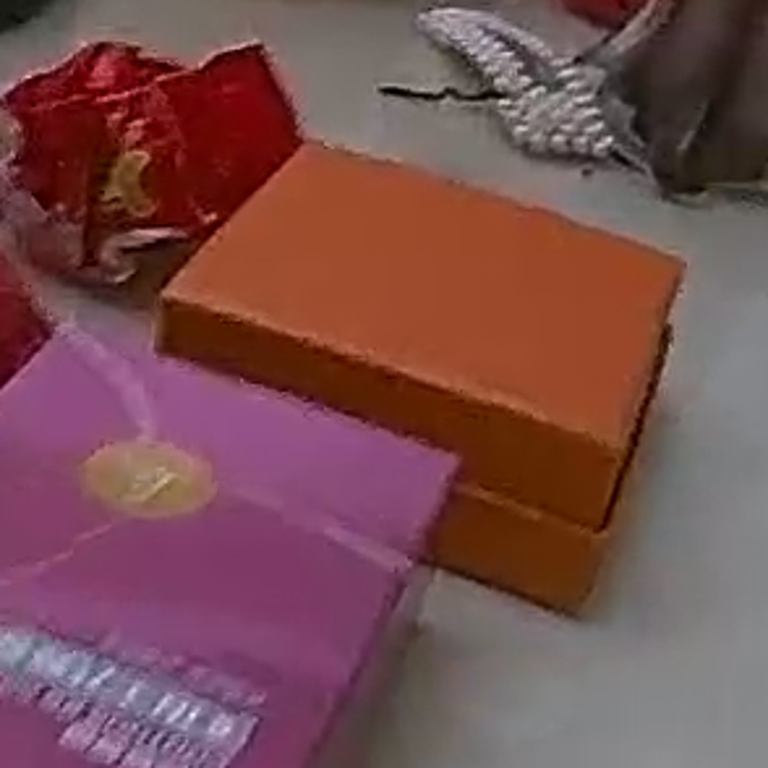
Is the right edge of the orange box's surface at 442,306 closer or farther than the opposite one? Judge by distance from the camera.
farther

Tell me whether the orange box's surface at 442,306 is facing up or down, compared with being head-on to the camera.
up

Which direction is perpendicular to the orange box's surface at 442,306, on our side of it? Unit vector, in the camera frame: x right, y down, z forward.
(0.19, -0.82, -0.54)

